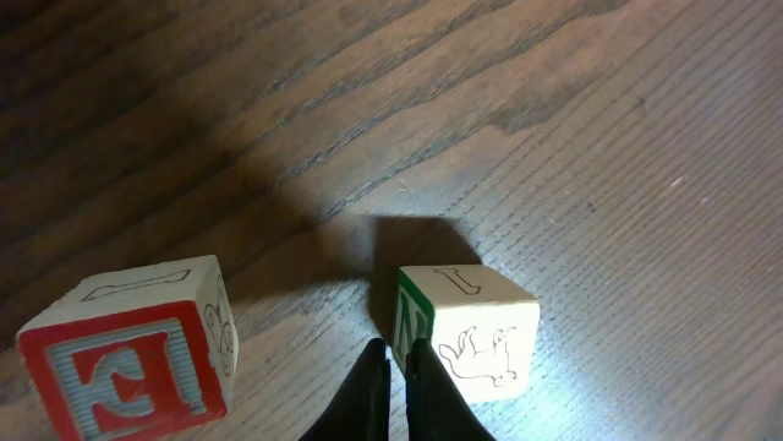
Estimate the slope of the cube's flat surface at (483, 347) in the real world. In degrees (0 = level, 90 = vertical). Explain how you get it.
Normal (right, down, forward): x=0.25, y=0.19, z=-0.95
Up: x=0.28, y=0.24, z=-0.93
Result: 3°
